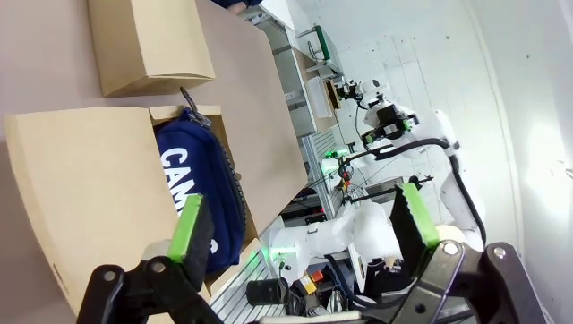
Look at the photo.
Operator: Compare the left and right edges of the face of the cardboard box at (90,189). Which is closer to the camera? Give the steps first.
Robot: Normal (right, down, forward): [0.93, -0.30, -0.20]
Result: left
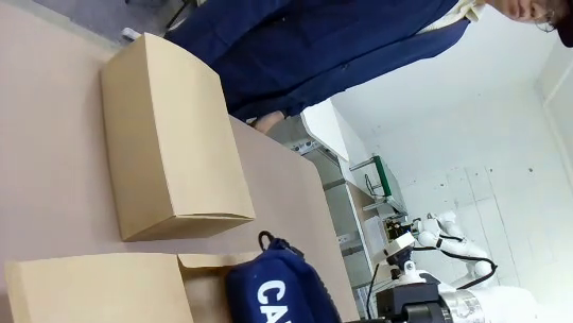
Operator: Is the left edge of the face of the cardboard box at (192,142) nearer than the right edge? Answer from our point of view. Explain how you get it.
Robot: Normal (right, down, forward): [0.87, -0.35, -0.33]
Result: yes
